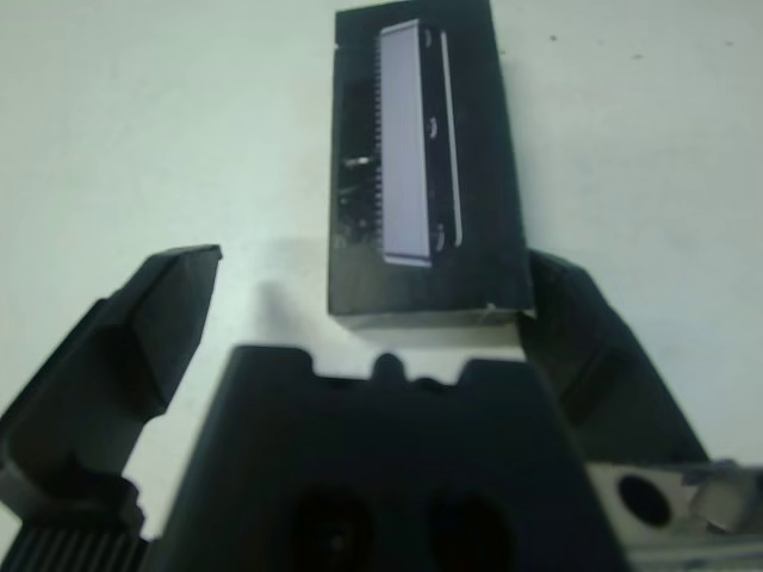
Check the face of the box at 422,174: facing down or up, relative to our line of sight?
up

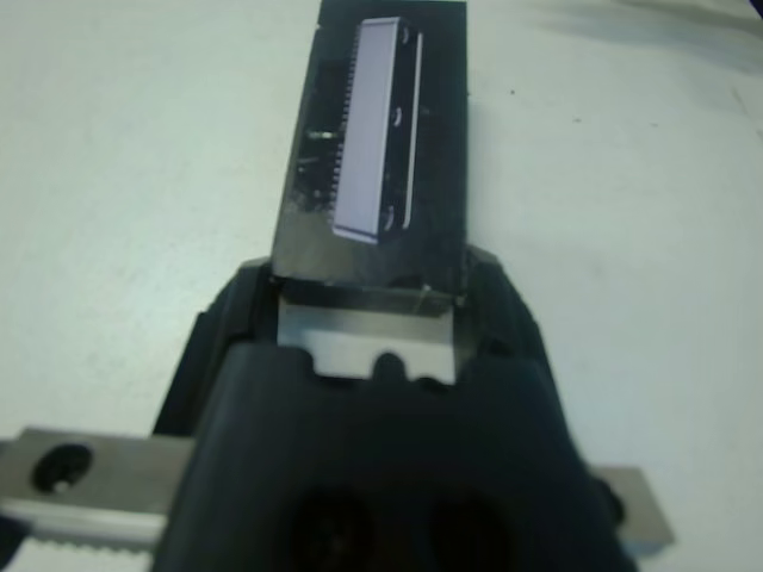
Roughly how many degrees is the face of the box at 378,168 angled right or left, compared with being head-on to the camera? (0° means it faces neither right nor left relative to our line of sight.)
1° left

